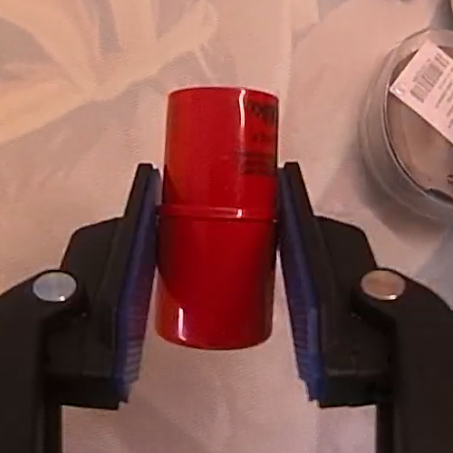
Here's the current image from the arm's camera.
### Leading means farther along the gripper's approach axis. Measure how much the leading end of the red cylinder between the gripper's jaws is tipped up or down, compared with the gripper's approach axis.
Up by 62 degrees

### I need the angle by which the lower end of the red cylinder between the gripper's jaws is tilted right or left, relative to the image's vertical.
Left by 4 degrees

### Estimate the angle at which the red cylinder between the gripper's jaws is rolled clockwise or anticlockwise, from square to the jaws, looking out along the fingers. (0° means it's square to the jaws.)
Clockwise by 4 degrees

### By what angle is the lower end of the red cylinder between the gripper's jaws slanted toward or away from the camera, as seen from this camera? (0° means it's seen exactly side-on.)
Away by 5 degrees

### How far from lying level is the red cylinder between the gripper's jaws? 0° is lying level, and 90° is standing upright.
12 degrees

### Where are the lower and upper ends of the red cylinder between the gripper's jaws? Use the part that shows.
(x=209, y=348) and (x=226, y=86)

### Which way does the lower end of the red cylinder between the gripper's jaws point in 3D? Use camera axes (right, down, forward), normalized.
(-0.06, 0.99, 0.09)

